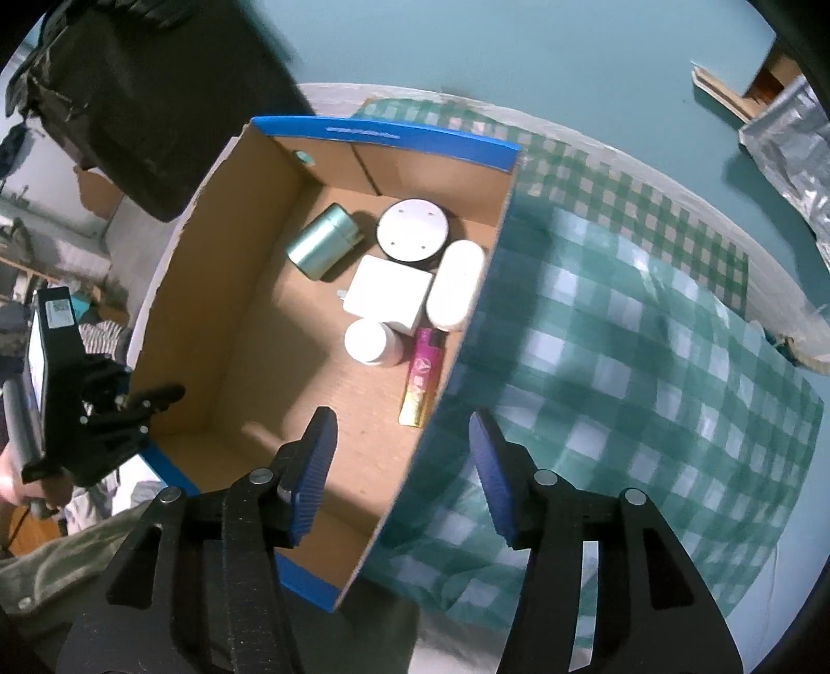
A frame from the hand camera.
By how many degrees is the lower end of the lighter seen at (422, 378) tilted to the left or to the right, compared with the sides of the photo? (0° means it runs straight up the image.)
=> 14° left.
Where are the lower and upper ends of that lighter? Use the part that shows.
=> (410, 427) and (434, 329)
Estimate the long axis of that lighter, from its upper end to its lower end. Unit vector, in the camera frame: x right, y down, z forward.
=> x=-0.23, y=0.97, z=-0.09
